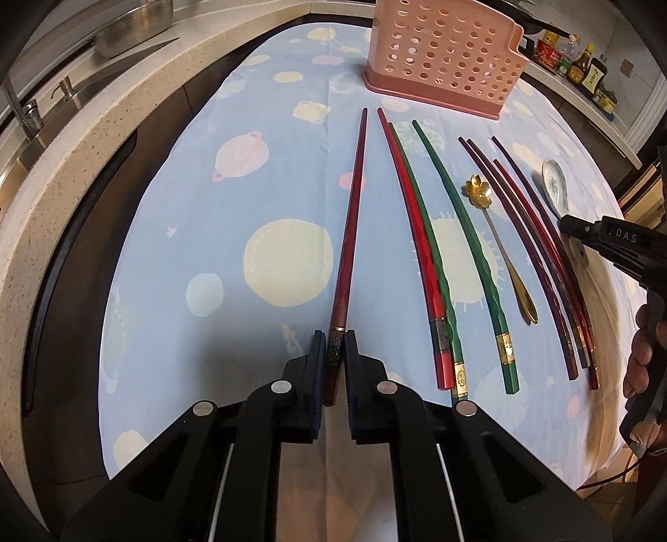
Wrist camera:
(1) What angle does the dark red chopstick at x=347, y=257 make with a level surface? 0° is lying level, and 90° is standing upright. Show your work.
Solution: Ends: upper x=365, y=108; lower x=326, y=406
Axis, lower to upper (right, down, forward): [0.14, -0.91, 0.40]
Up: [0.07, -0.39, -0.92]
Result: 0 degrees
